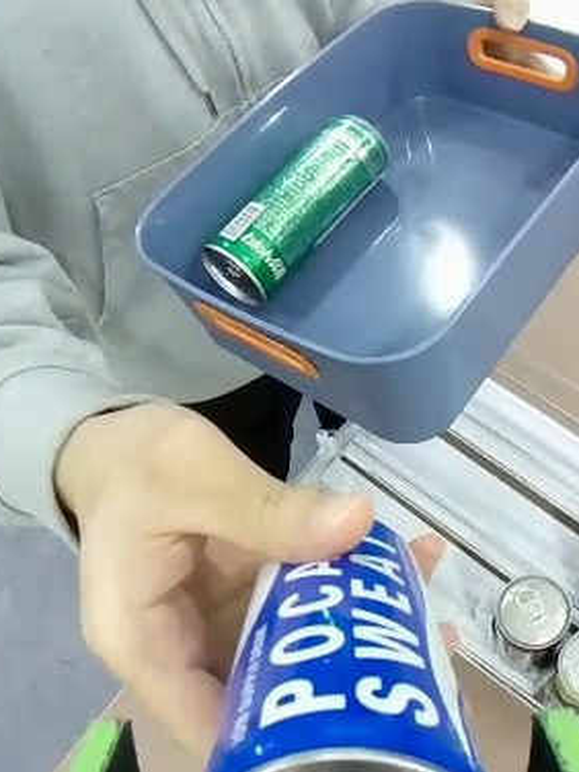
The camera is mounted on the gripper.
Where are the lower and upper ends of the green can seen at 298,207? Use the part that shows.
224,289 and 374,128

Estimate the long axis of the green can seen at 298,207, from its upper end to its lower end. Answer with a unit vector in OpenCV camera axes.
[-0.62, 0.76, -0.22]

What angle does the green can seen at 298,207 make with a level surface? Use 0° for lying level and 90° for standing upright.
2°.

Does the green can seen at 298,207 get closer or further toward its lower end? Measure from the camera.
Closer.

